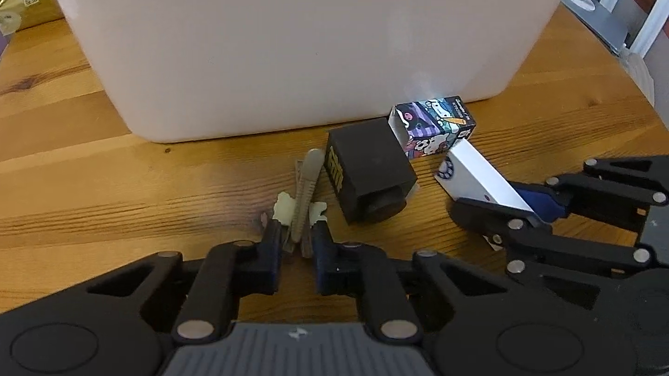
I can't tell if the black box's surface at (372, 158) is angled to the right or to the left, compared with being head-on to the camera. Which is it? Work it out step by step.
Normal (right, down, forward): x=0.13, y=-0.48, z=-0.87
Result: Right

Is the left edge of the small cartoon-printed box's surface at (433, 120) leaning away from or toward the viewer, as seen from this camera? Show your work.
Normal (right, down, forward): x=0.16, y=-0.43, z=-0.89
Result: Toward

